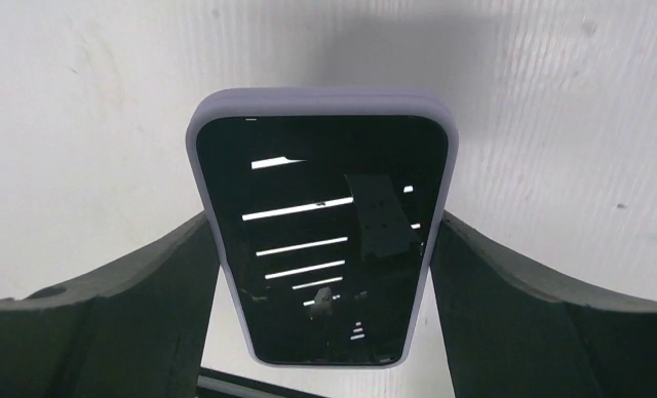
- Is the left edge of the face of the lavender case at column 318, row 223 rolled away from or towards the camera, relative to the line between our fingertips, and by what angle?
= 0°
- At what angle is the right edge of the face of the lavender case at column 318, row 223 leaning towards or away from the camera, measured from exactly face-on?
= 2° towards
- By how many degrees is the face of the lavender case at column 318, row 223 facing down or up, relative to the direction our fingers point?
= 14° up
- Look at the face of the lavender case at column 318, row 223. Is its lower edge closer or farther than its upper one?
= Farther
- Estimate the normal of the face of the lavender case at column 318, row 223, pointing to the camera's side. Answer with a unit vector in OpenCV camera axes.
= [-0.01, 0.65, -0.76]
